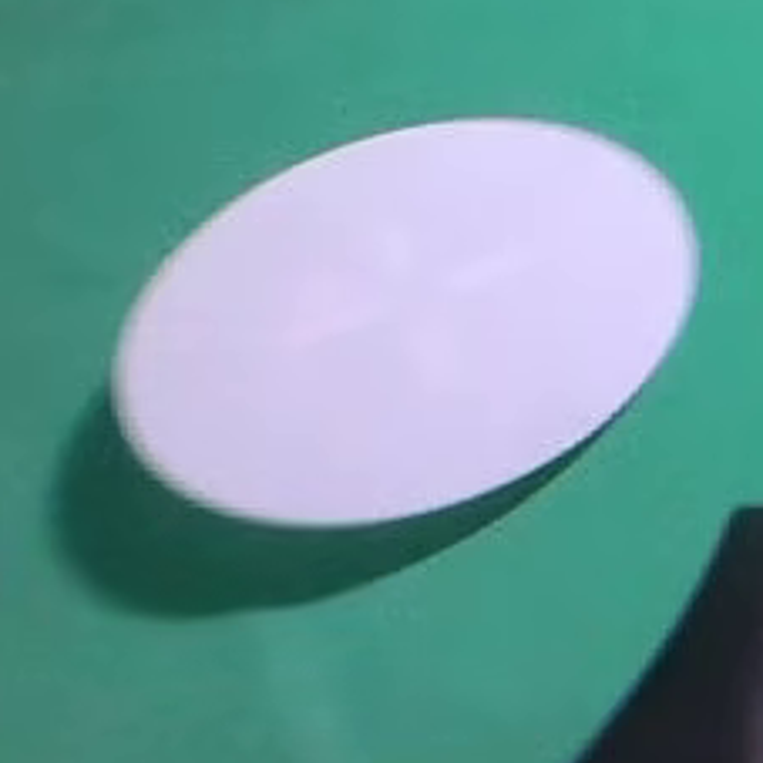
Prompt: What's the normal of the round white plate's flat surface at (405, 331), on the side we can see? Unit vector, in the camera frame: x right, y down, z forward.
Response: x=-0.30, y=-0.68, z=-0.67

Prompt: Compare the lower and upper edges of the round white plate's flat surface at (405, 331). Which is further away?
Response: Upper.

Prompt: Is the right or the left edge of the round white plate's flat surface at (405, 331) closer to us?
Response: Right.

